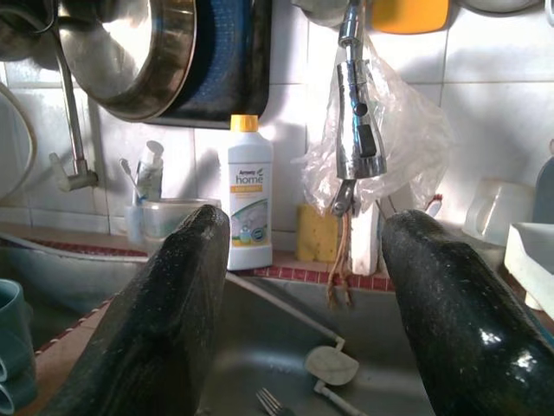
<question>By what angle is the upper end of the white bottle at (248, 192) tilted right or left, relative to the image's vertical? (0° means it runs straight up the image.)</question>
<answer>left by 3°</answer>
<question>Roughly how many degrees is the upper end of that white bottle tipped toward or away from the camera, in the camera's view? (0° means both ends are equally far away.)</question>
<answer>toward by 10°</answer>
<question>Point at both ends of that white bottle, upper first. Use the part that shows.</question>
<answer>(243, 115) and (252, 268)</answer>
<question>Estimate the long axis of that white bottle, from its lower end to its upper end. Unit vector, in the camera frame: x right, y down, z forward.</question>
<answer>(-0.04, -0.98, -0.21)</answer>
